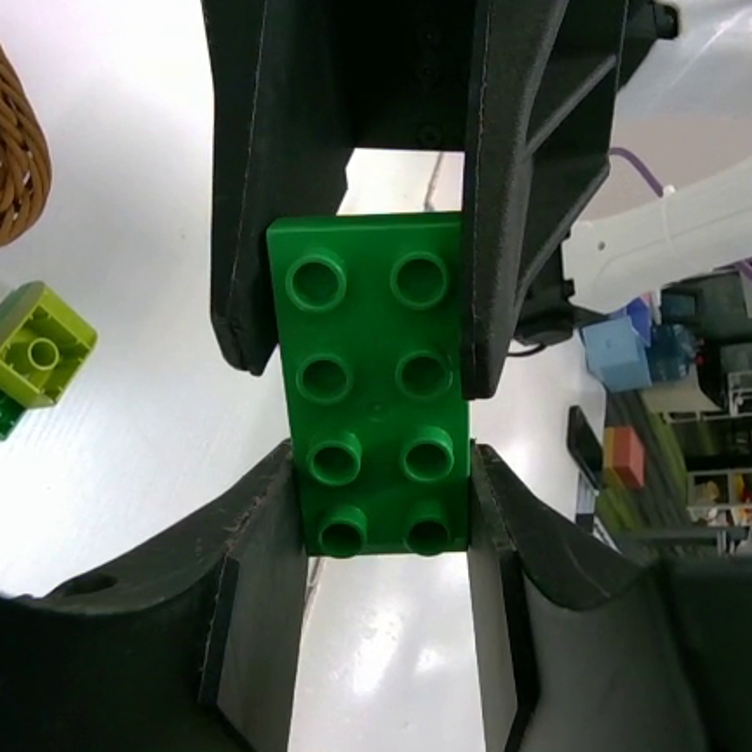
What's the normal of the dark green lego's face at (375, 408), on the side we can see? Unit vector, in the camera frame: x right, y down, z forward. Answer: [-0.08, 0.40, -0.91]
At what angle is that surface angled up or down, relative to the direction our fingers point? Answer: 27 degrees up
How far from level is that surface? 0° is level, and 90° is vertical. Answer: 67 degrees
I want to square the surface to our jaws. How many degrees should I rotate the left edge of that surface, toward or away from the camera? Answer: Turn it 2 degrees toward the camera
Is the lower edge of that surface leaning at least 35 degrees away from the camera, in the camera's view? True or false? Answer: False
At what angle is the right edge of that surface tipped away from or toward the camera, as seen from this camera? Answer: 5 degrees toward
